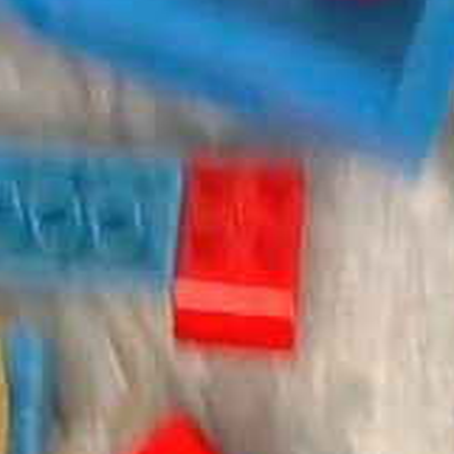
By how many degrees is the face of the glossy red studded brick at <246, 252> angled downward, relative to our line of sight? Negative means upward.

-8

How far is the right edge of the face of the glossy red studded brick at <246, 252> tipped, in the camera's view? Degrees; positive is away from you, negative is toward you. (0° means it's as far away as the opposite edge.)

0

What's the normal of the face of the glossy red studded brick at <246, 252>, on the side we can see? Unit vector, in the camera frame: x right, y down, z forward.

(-0.02, -0.17, -0.99)

